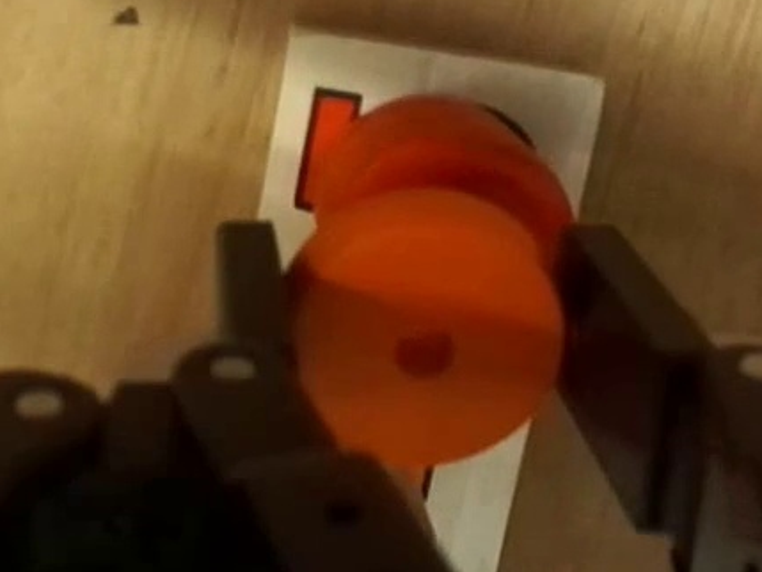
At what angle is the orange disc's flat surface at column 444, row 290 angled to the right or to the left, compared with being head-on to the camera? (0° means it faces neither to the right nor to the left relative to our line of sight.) right by 9 degrees
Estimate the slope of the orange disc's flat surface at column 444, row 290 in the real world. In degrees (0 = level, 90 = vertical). 1 degree
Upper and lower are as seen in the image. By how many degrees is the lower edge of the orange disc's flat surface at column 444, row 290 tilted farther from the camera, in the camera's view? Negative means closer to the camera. 19
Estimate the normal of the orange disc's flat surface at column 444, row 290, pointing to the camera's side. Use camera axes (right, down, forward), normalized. x=0.11, y=0.32, z=-0.94
